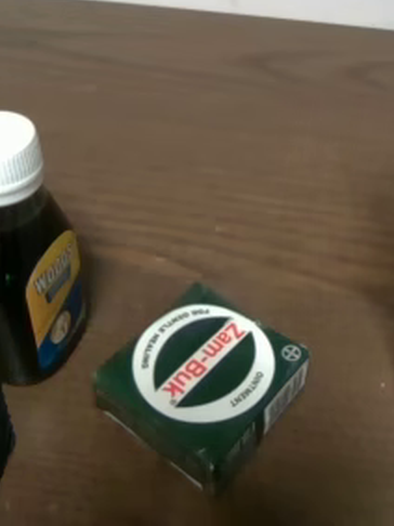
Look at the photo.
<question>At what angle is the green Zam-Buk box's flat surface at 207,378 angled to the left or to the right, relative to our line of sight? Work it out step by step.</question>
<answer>Normal (right, down, forward): (0.00, -0.69, -0.73)
Result: 1° right</answer>
